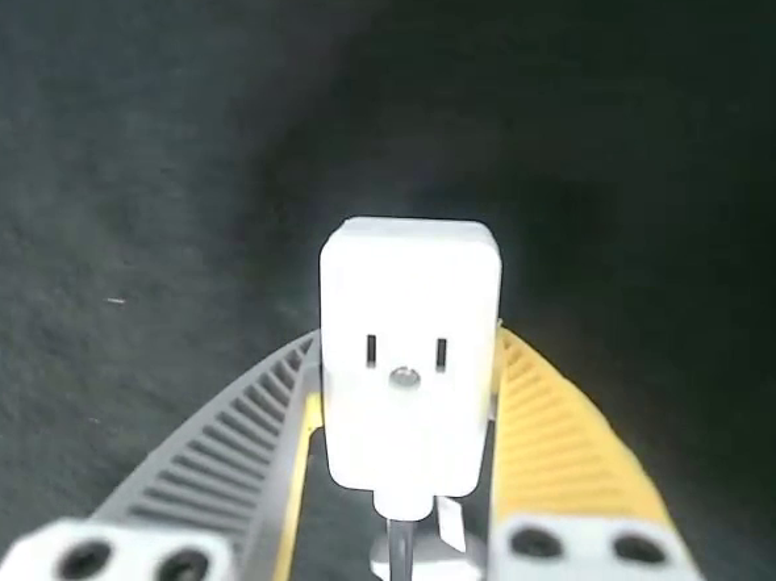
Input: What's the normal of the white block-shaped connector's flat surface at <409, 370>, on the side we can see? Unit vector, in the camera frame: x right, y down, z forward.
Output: x=-0.05, y=0.27, z=-0.96
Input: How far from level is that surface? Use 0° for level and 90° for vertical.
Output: 7°.
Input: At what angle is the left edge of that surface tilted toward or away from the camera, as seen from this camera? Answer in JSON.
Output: {"direction": "away", "degrees": 1}
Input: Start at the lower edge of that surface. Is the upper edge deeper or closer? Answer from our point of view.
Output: Closer.
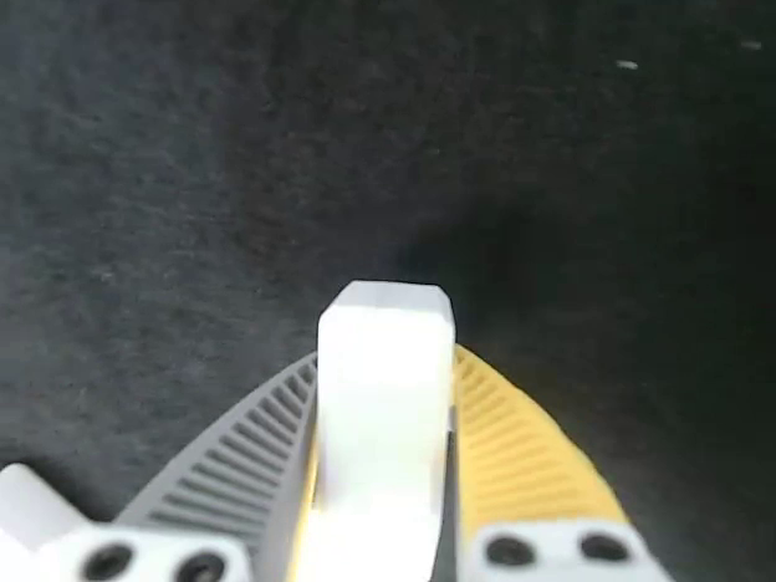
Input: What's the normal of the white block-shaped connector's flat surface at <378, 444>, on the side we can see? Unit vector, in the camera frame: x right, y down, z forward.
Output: x=-0.06, y=0.12, z=-0.99
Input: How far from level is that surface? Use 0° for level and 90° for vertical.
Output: 15°.
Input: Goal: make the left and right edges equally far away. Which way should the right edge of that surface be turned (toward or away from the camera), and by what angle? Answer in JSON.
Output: {"turn": "away", "degrees": 5}
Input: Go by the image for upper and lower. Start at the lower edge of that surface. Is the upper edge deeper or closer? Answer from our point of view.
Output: Closer.
